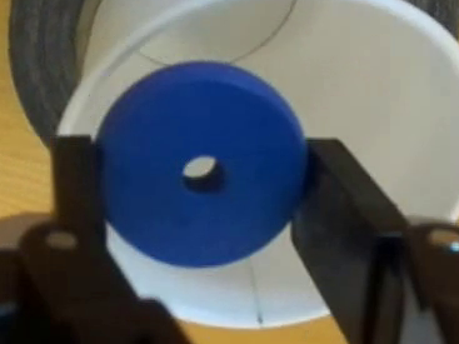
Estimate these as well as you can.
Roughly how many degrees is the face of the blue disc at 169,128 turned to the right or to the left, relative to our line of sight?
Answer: To the right by 3°.
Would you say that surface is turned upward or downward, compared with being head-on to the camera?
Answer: Downward.
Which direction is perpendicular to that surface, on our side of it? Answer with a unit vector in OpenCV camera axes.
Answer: [0.11, 0.38, -0.92]
